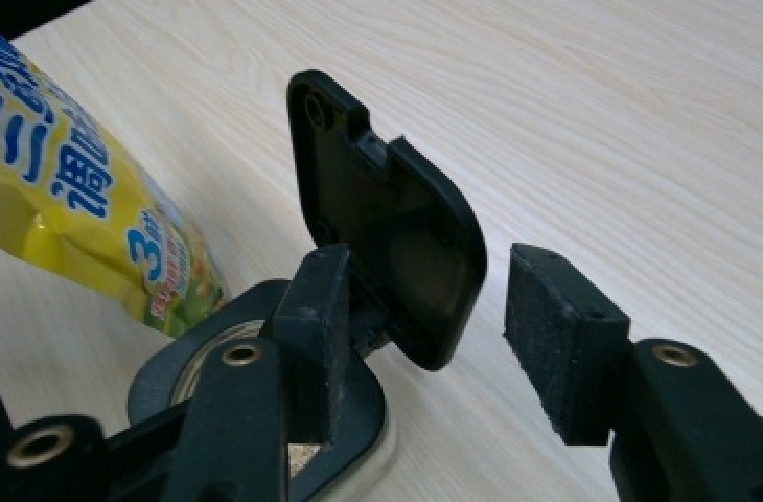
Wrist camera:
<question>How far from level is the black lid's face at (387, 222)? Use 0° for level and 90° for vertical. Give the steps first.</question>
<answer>Normal (right, down, forward): (-0.81, 0.46, -0.37)
Up: (-0.11, -0.50, -0.86)
Result: 80°</answer>
